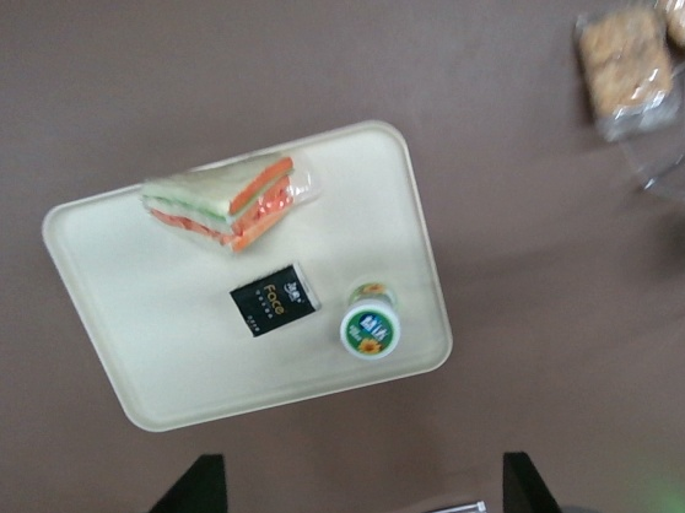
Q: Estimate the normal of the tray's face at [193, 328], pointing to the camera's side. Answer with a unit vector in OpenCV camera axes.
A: (-0.11, 0.20, -0.97)
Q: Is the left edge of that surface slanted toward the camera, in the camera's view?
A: Nope
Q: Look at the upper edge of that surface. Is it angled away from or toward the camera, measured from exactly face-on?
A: Toward the camera
